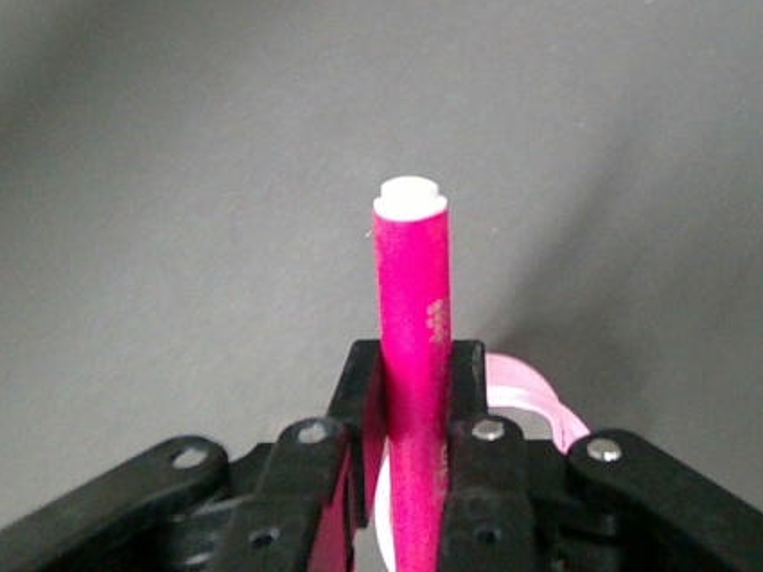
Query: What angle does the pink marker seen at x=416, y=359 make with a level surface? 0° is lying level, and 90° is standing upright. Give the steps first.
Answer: Ends: upper x=413, y=176; lower x=418, y=571
Axis, lower to upper (right, down, forward): x=-0.03, y=-0.94, z=-0.34
Up: x=-0.13, y=0.05, z=-0.99
Result: 17°
